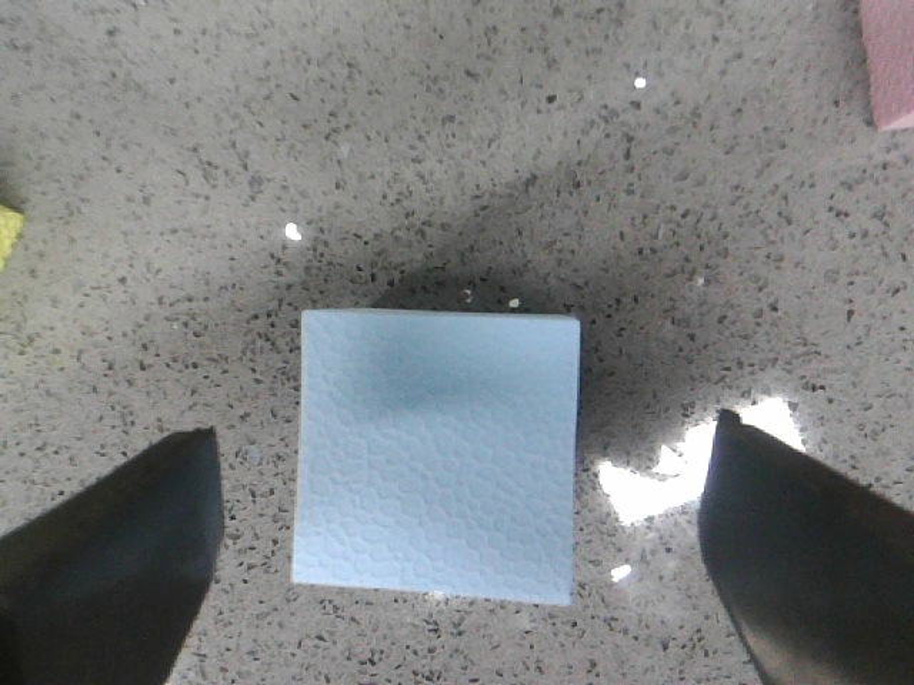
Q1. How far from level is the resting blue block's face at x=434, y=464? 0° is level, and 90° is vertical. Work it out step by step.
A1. Normal (right, down, forward): (-0.10, 0.02, -0.99)
Up: (-0.11, 0.03, -0.99)
Result: 1 degree

